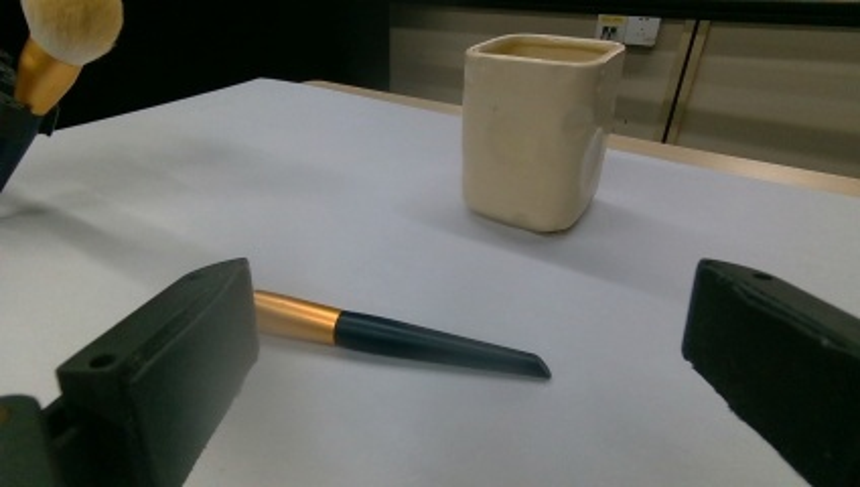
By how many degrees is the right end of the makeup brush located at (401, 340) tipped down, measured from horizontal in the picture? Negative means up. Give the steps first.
Ends: right (551, 370); left (250, 309)
Result: 11
